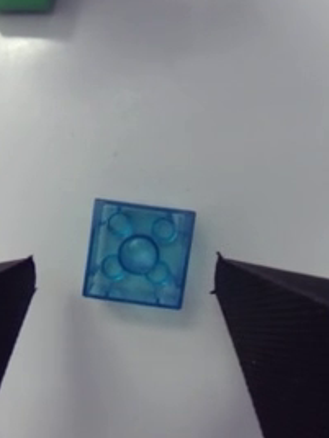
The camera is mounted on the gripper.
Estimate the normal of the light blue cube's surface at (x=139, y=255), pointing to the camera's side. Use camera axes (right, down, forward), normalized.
(0.07, -0.02, -1.00)
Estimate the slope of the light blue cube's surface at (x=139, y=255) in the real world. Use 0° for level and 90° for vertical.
3°
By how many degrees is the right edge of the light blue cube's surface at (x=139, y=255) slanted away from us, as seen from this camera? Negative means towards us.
0
